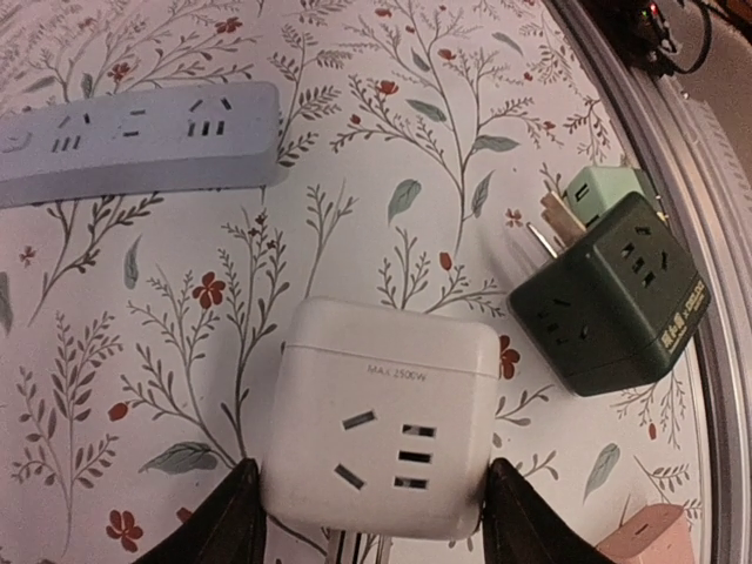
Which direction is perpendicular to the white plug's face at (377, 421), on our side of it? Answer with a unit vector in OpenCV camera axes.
x=0.06, y=-0.33, z=-0.94

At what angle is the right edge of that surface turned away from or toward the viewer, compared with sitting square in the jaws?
3 deg away from the viewer

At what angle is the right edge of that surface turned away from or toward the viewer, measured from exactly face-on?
4 deg away from the viewer

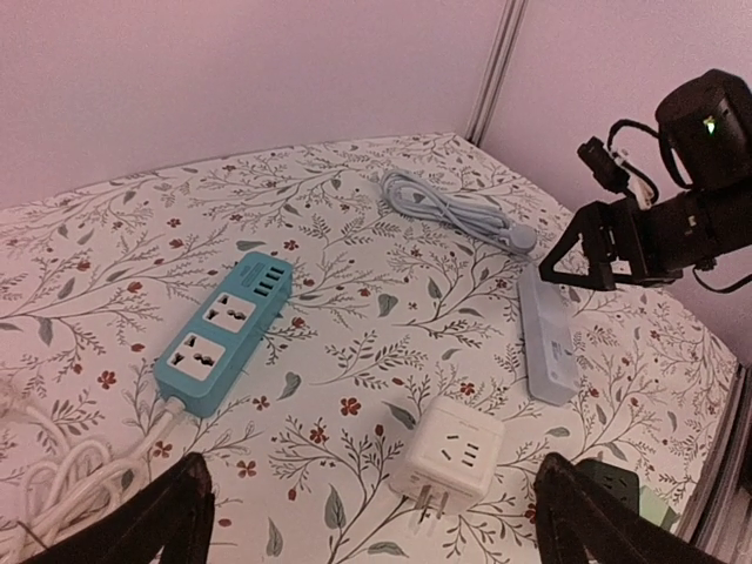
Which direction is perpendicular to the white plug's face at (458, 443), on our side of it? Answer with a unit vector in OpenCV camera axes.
x=0.17, y=-0.71, z=-0.68

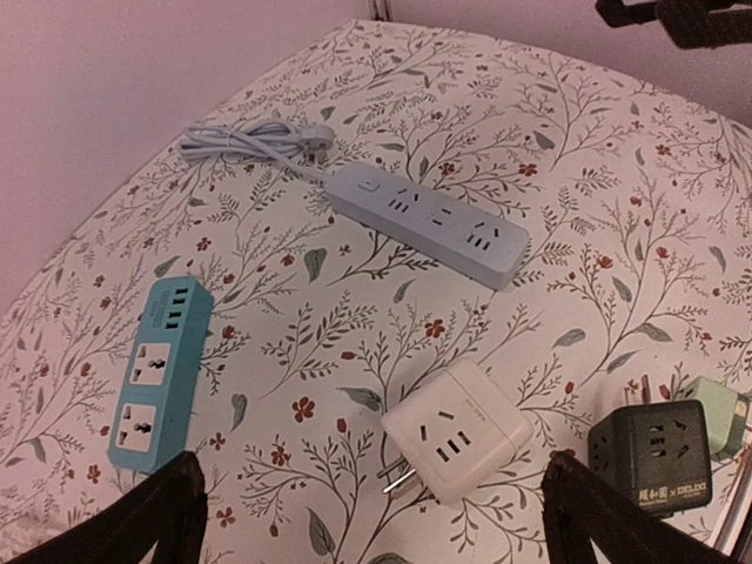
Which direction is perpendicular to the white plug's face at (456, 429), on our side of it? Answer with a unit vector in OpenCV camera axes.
x=-0.19, y=-0.53, z=-0.83

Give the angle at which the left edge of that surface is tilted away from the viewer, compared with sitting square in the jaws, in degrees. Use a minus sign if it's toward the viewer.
11

